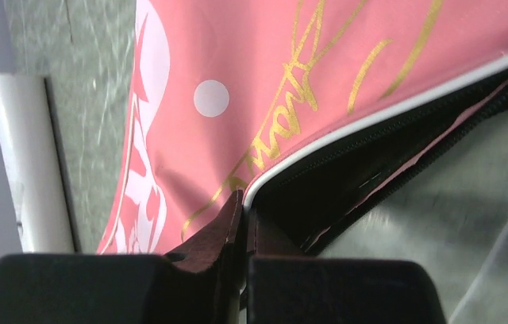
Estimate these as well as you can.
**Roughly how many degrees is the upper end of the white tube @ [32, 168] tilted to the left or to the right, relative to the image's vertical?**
9 degrees left

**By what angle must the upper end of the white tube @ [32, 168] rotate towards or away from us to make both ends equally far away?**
turn it 3 degrees away from us

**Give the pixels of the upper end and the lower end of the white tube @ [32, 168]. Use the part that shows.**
[18, 74] and [47, 258]

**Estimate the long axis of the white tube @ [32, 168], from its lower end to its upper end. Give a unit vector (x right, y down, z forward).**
x=-0.08, y=-0.99, z=-0.11

